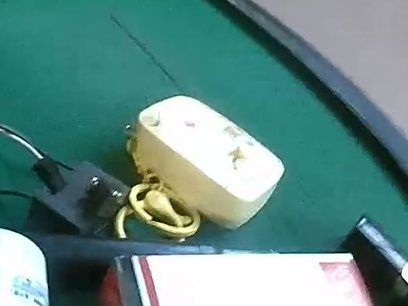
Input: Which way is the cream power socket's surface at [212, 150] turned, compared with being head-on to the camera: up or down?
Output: up
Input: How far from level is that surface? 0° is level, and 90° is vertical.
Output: 2°
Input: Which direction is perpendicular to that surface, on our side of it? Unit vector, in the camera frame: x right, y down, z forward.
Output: x=0.34, y=-0.75, z=-0.57
